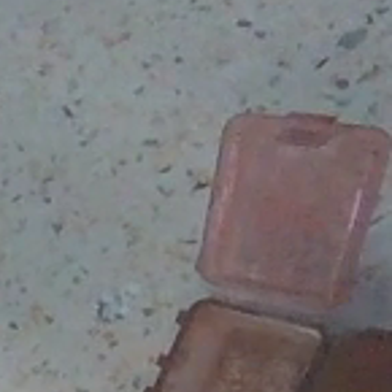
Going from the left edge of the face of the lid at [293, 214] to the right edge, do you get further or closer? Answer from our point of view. closer
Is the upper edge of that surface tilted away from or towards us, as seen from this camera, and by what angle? 26 degrees towards us
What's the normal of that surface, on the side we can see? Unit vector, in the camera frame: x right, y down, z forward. [-0.35, 0.40, -0.85]
